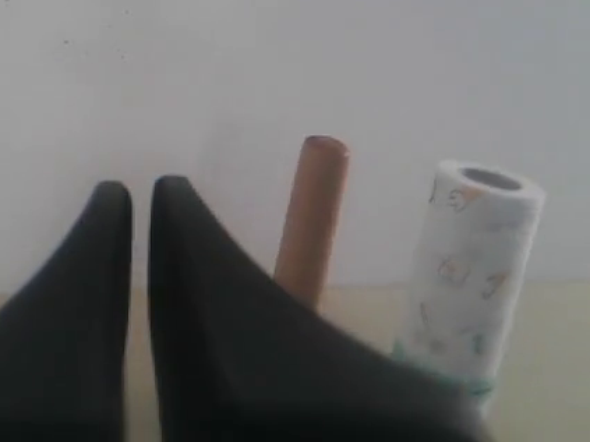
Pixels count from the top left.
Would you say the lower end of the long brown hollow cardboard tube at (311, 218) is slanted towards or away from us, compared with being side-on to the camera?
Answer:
Away.
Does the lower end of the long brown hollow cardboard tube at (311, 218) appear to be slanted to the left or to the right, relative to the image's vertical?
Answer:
Left.
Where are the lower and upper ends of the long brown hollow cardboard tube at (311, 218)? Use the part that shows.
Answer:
(293, 302) and (329, 136)
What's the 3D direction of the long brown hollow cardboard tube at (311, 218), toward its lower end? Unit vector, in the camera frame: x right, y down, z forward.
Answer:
x=-0.23, y=0.96, z=0.19
